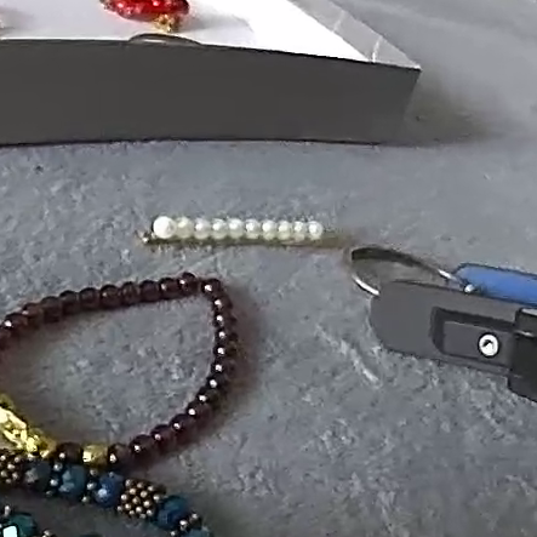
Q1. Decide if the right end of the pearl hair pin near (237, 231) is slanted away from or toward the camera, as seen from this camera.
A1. away

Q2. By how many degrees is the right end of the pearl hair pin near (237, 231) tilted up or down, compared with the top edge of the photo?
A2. 1 degree down

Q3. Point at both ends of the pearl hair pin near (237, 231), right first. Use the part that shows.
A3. (331, 233) and (142, 230)

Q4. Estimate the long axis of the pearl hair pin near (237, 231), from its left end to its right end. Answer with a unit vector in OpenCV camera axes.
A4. [0.84, -0.01, 0.55]

